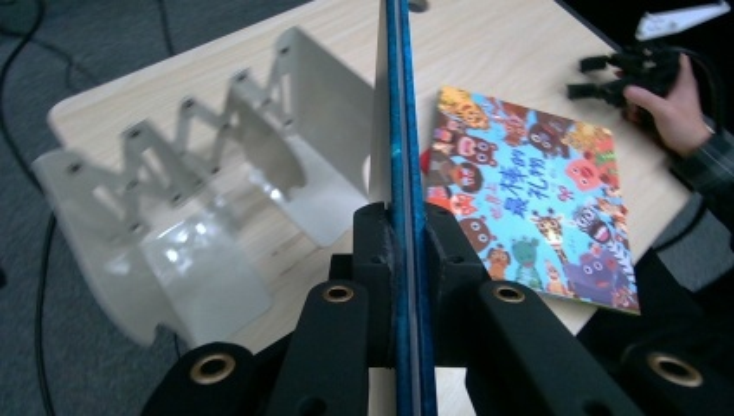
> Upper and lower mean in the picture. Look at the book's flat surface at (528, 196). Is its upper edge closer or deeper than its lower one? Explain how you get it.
Normal (right, down, forward): [0.15, -0.44, -0.88]
Result: Deeper
